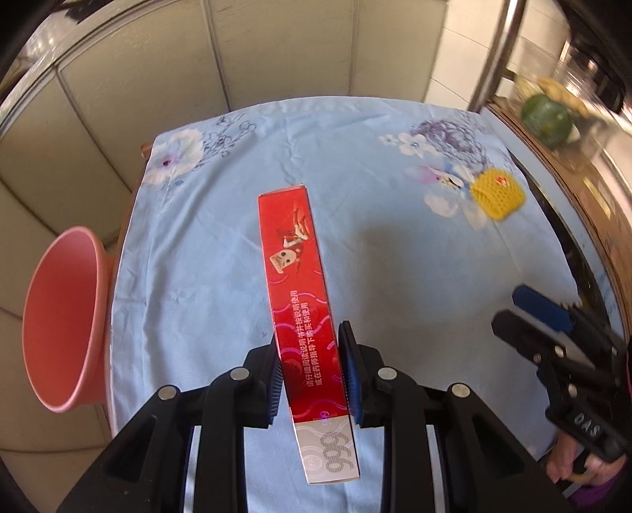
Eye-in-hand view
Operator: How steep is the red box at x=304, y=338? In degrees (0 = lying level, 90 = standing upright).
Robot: 8°
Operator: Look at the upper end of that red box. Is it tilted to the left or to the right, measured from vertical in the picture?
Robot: to the left
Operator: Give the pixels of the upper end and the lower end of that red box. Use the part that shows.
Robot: x=278, y=188 and x=337, y=482
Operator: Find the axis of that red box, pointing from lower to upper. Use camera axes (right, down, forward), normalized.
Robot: (-0.20, -0.93, 0.30)
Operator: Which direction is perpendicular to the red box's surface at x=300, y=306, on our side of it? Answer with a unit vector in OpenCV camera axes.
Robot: (-0.02, -0.32, -0.95)
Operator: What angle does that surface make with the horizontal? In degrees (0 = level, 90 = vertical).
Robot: 8°
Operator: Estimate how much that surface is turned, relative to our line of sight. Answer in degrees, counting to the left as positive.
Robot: 5
